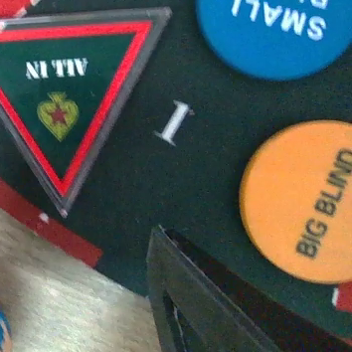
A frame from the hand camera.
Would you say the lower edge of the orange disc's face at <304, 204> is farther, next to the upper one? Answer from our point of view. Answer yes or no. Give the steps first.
Normal (right, down, forward): x=0.27, y=0.12, z=-0.96
Result: yes
